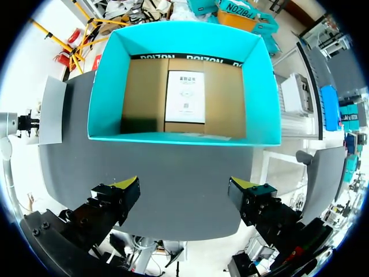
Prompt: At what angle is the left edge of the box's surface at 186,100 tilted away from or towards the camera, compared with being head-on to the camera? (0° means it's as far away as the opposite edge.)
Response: 1° towards the camera

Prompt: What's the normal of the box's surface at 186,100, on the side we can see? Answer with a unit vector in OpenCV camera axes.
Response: (0.00, 0.04, -1.00)

